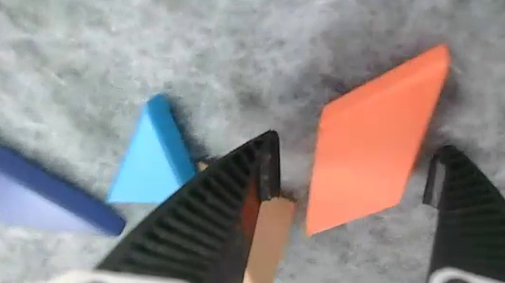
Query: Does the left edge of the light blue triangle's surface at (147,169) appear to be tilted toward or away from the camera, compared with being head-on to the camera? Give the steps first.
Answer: Normal (right, down, forward): [-0.23, 0.63, -0.74]
Result: away
